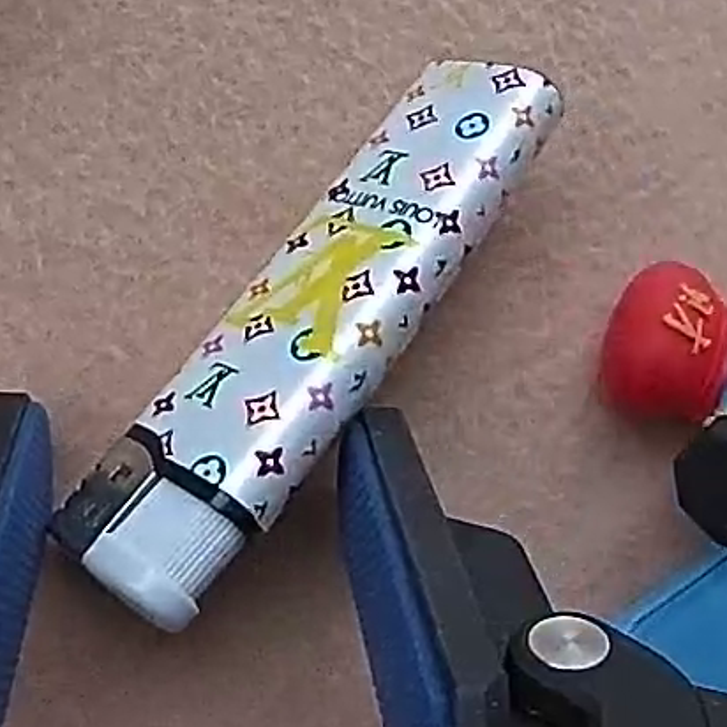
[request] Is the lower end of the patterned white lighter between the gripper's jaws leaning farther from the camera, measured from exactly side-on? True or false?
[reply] False.
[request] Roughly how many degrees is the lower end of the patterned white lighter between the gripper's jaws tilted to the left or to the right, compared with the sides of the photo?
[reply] 38 degrees to the left.
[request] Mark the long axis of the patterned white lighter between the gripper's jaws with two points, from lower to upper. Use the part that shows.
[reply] (108, 589) and (520, 58)
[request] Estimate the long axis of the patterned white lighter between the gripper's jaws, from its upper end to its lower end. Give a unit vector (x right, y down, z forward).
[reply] (-0.55, 0.75, -0.37)
